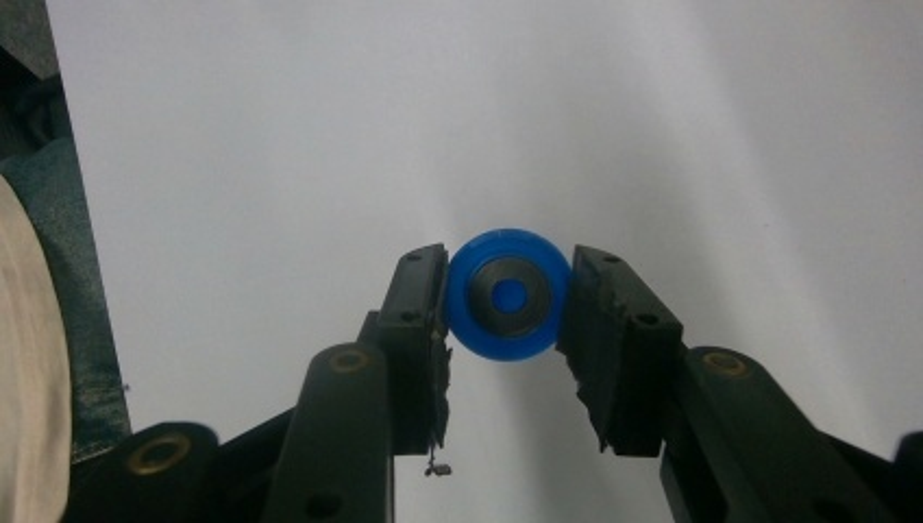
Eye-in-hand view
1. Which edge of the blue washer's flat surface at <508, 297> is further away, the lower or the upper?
The lower edge.
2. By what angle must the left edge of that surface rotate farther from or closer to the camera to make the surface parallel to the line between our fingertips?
0 degrees.
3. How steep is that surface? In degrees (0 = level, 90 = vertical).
12 degrees.
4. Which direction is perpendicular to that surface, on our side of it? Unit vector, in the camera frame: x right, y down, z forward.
[0.00, 0.07, -1.00]
